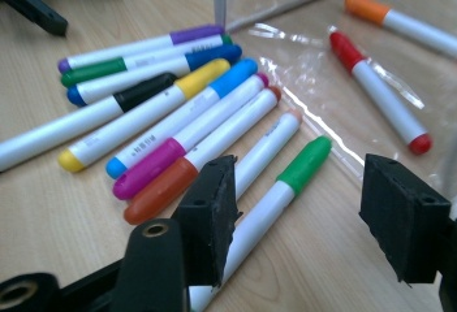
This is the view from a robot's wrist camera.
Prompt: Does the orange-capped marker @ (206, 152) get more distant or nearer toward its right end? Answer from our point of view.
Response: More distant.

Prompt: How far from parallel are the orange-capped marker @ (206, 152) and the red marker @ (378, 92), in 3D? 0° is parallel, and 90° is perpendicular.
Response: 60 degrees.

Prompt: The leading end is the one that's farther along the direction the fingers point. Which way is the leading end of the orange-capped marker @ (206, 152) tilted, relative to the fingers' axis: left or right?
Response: Right.

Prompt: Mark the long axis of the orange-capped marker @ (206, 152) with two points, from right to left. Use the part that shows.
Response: (278, 90) and (127, 221)

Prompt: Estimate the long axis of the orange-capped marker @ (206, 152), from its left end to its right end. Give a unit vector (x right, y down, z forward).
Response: [0.68, -0.63, 0.37]

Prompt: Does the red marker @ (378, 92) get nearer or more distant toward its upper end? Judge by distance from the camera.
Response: More distant.

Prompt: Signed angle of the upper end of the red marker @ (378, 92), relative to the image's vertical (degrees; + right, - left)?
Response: -40

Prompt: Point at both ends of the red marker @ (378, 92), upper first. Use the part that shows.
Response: (331, 34) and (427, 151)

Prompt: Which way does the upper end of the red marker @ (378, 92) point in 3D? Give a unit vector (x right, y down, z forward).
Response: [-0.30, -0.79, 0.54]

